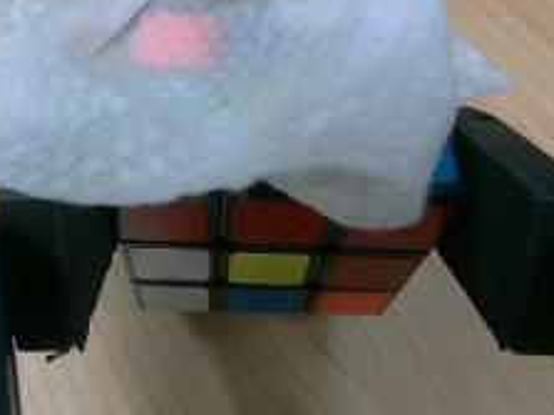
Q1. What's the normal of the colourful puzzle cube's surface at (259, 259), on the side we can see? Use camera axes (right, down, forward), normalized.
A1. (0.07, 0.83, -0.56)

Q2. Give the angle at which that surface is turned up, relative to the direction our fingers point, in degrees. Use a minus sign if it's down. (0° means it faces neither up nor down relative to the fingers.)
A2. -28

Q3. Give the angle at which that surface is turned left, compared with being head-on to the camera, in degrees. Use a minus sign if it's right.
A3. -5

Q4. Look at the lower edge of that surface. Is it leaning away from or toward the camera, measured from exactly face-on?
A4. Away from the camera.

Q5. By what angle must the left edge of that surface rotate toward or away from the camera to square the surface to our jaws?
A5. 0°.

